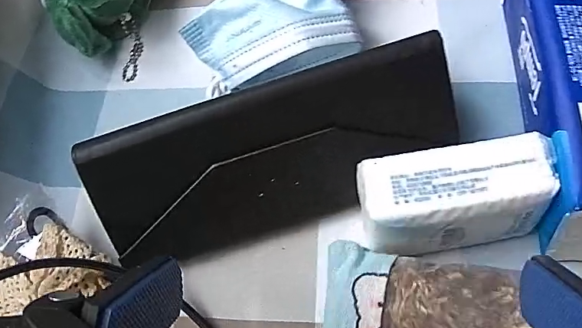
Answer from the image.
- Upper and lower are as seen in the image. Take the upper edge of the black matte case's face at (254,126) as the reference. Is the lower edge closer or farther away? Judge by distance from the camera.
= Farther away.
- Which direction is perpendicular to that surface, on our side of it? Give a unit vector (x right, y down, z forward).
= (0.14, 0.35, -0.93)
